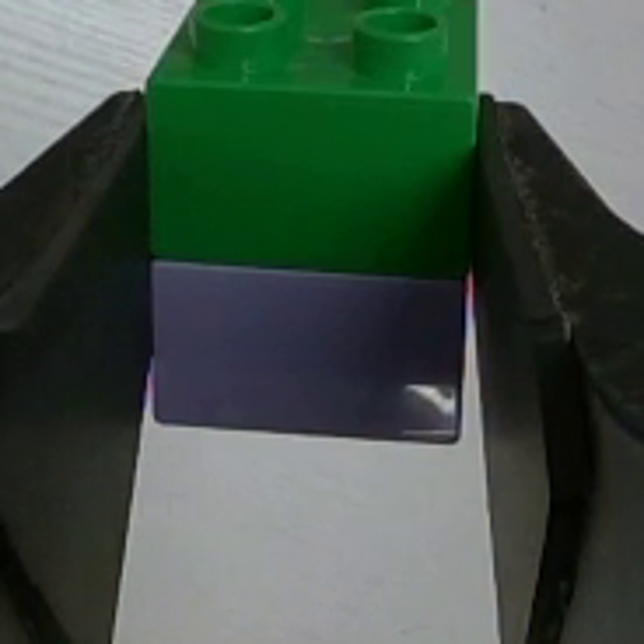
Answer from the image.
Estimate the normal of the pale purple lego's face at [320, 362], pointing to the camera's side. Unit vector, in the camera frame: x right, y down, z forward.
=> (-0.07, 0.49, -0.87)
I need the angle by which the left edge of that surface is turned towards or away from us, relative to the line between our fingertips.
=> 2° away
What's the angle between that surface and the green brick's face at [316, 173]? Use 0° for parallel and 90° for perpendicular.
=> 2°
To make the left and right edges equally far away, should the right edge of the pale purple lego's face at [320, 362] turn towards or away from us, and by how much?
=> turn it 5° away from us
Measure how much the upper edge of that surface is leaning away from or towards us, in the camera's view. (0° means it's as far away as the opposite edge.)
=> 31° towards
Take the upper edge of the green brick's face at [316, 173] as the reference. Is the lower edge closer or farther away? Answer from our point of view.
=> farther away
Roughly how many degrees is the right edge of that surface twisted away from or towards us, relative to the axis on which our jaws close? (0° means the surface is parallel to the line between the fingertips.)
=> 3° towards
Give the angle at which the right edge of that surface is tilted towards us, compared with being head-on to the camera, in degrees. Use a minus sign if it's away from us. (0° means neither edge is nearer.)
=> 6
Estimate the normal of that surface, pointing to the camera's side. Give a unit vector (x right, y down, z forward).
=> (-0.10, 0.52, -0.85)
